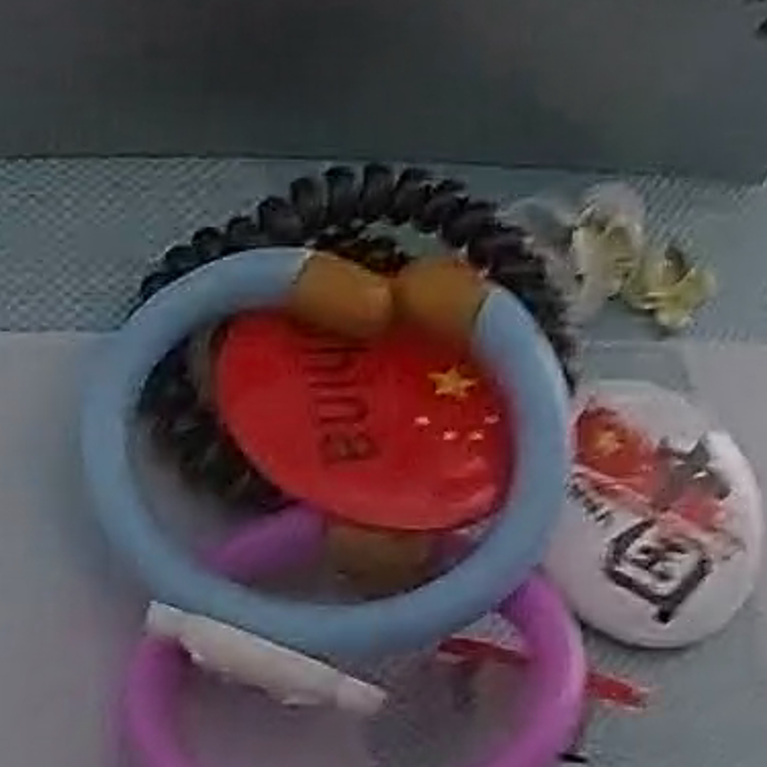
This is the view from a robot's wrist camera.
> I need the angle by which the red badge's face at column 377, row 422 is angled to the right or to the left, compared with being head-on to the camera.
14 degrees right.
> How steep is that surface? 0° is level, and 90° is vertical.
9 degrees.
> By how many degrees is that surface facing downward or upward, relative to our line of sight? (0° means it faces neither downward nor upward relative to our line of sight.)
33 degrees up.
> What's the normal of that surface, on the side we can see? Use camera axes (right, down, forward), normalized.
(0.20, -0.56, -0.80)
